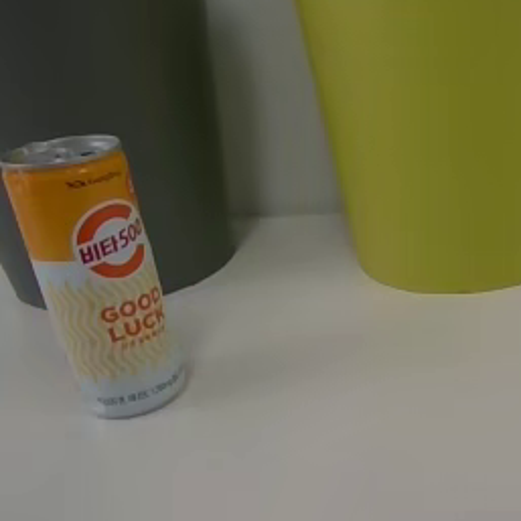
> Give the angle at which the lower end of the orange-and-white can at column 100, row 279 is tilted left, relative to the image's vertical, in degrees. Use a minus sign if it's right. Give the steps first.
Ends: lower column 142, row 412; upper column 56, row 139
Result: -17
